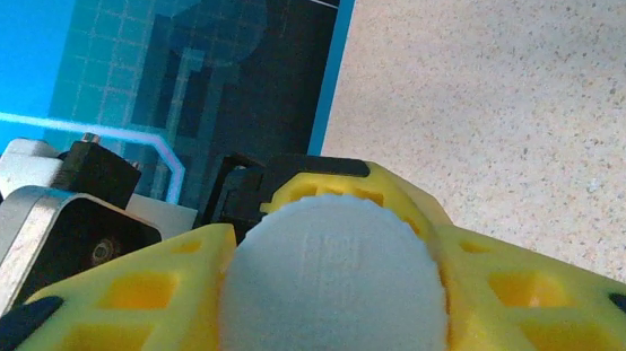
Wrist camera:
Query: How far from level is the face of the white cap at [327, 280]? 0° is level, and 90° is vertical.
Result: 60 degrees.
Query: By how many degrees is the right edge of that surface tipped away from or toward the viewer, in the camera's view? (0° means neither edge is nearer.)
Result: Toward the viewer by 2 degrees.
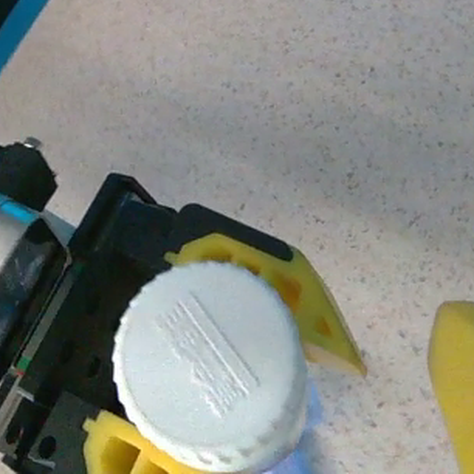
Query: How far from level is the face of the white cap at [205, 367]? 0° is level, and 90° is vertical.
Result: 22 degrees.
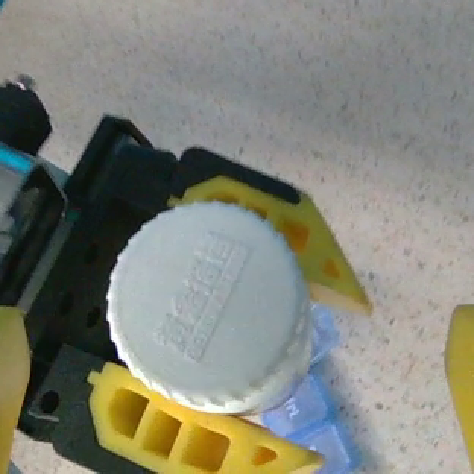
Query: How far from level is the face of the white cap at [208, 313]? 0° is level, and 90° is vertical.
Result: 25 degrees.
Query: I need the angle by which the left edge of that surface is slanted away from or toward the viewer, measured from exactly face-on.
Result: Away from the viewer by 7 degrees.
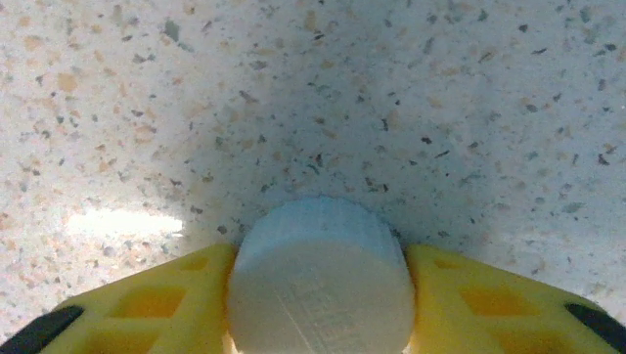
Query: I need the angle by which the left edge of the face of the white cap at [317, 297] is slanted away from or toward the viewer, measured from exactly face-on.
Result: Away from the viewer by 2 degrees.
